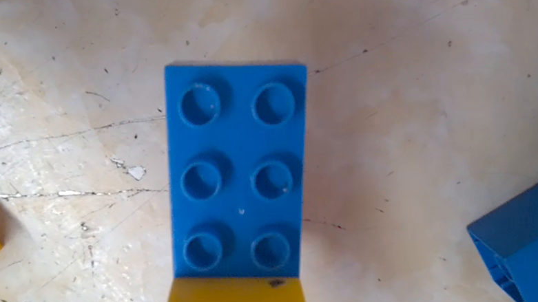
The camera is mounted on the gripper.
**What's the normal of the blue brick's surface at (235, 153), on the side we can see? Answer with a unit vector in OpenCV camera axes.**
(0.06, 0.22, -0.97)

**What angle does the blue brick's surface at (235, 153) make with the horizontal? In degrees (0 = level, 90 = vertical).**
1°.

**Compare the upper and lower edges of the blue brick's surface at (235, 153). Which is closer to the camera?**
The upper edge.

